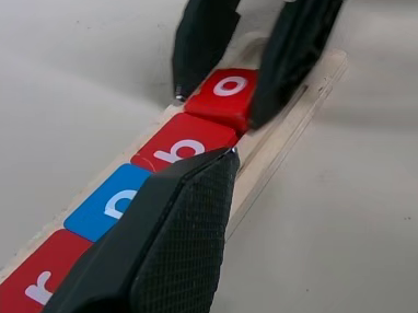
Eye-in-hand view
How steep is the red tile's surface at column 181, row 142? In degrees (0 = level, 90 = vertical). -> 1°
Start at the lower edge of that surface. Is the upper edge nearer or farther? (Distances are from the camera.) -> farther
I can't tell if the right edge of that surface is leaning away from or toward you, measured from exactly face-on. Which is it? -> toward
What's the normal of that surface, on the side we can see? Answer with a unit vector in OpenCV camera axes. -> [-0.25, -0.67, -0.70]
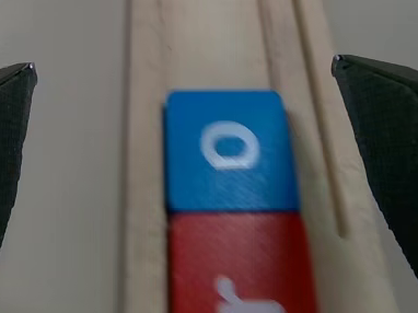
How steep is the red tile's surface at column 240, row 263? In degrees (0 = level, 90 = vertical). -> 1°
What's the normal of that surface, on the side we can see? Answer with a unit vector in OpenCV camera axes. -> [0.13, -0.29, -0.95]
